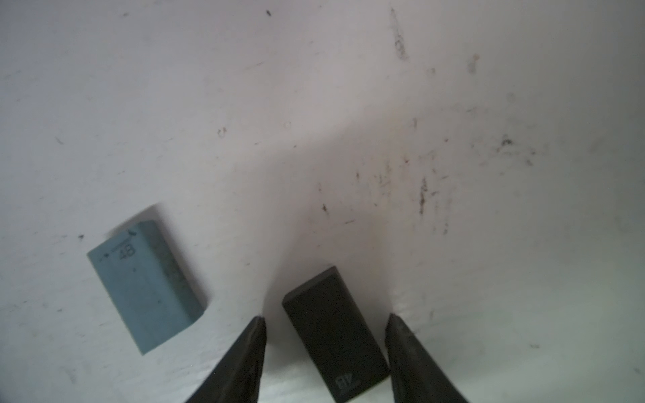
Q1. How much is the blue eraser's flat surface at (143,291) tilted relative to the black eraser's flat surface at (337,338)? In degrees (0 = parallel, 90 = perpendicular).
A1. 2 degrees

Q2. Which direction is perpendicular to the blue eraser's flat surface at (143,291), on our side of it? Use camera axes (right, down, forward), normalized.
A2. [0.00, 0.05, -1.00]

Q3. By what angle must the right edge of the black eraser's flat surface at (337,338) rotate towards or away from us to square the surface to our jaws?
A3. 0 degrees

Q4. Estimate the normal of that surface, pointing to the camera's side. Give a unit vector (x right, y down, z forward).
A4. [-0.01, 0.01, -1.00]

